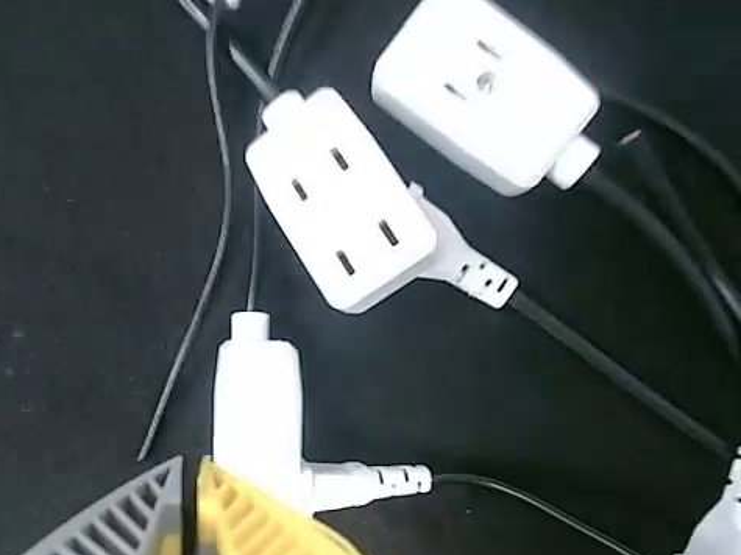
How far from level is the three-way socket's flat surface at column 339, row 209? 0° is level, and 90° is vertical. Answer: 10°
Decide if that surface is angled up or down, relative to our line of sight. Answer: up
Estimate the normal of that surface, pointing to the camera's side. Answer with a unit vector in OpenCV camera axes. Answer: x=-0.08, y=-0.08, z=-0.99
